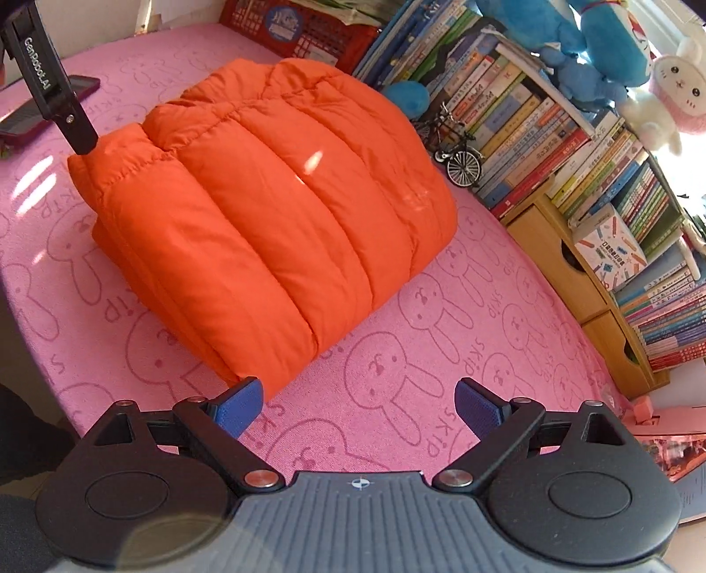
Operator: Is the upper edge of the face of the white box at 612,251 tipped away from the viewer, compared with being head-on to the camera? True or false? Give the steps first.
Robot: Normal (right, down, forward): [-0.50, 0.54, -0.68]
Result: False.
